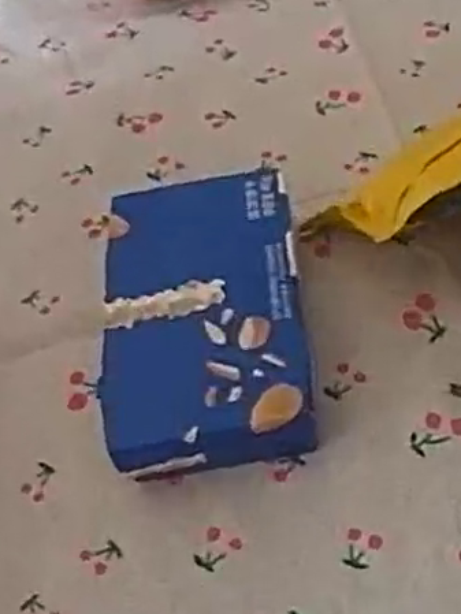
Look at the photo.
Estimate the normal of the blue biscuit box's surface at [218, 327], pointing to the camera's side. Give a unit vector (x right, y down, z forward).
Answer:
(-0.16, -0.55, -0.82)
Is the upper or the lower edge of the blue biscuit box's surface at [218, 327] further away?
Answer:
Upper.
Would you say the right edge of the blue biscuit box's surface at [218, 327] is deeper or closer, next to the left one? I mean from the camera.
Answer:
Closer.
